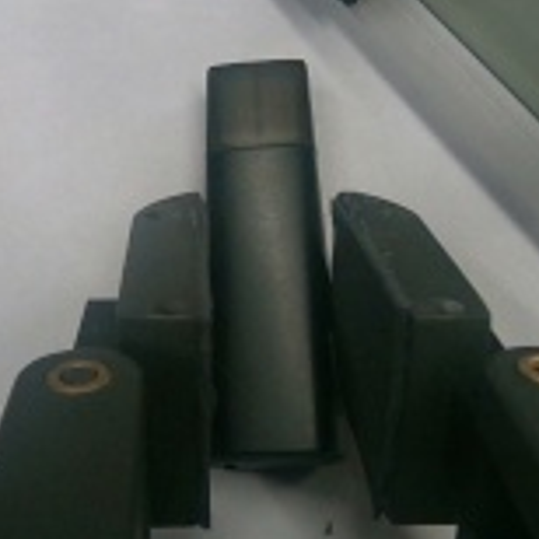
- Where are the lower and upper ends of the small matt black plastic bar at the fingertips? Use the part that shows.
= [277, 468] and [255, 62]
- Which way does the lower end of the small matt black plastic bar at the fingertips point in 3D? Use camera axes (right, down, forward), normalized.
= [0.05, 0.94, -0.34]
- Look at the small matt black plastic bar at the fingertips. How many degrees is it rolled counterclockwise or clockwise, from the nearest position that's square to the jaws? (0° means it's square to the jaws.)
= CCW by 2 deg
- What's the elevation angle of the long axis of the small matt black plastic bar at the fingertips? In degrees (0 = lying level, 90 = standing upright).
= 1 deg
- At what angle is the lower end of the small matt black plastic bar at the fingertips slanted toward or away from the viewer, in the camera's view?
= Toward by 22 deg
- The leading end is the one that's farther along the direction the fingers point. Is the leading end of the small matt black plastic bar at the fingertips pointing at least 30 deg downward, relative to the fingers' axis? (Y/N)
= N
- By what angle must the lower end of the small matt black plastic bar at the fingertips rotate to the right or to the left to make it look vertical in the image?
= Turn it left by 3 deg
